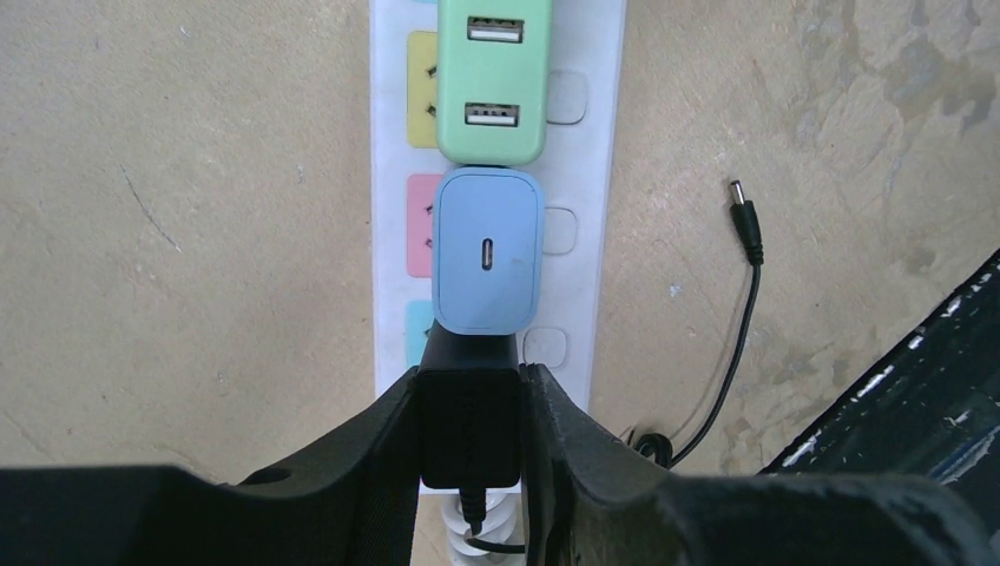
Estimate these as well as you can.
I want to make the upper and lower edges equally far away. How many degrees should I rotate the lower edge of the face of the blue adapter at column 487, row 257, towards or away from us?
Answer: turn it towards us by 7 degrees
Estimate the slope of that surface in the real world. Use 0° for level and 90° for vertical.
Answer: 5 degrees
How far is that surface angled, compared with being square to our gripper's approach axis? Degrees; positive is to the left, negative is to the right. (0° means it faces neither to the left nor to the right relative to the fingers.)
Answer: -4
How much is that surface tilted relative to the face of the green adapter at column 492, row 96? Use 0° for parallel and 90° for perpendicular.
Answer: 6 degrees
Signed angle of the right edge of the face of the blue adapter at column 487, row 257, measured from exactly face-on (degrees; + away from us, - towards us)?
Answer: 1
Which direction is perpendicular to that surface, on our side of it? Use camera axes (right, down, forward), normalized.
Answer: [0.05, 0.17, -0.98]
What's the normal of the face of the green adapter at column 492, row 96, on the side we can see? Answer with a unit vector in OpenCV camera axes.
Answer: [-0.04, 0.23, -0.97]
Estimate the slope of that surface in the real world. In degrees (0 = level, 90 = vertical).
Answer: 6 degrees
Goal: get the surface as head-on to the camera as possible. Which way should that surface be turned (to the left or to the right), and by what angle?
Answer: turn it right by 3 degrees
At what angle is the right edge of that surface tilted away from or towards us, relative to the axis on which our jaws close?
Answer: towards by 2 degrees
